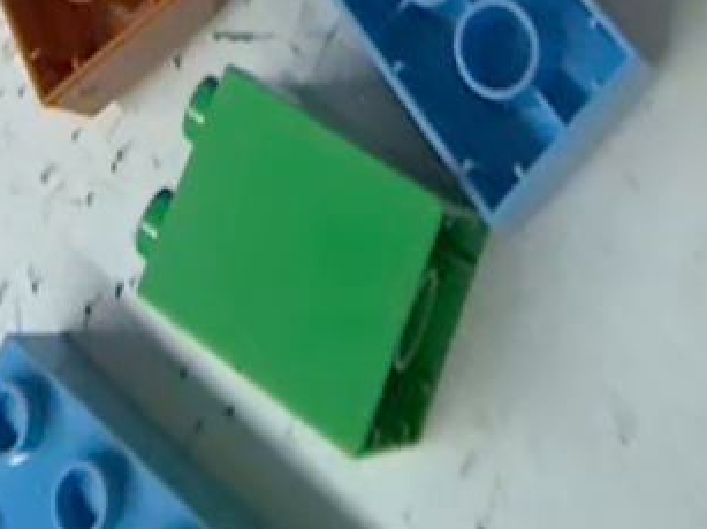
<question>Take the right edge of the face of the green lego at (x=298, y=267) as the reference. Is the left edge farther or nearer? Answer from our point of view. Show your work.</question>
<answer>Normal (right, down, forward): (-0.29, -0.03, -0.96)
Result: farther</answer>
